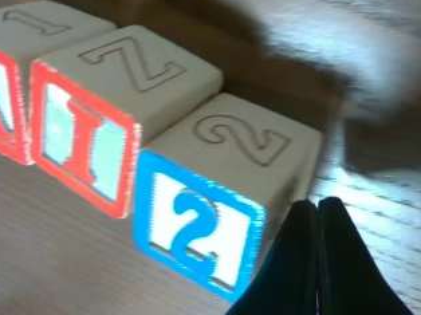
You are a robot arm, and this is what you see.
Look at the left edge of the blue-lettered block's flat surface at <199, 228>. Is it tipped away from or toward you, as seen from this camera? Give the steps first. Normal (right, down, forward): (-0.54, 0.46, -0.70)
Result: Away from me
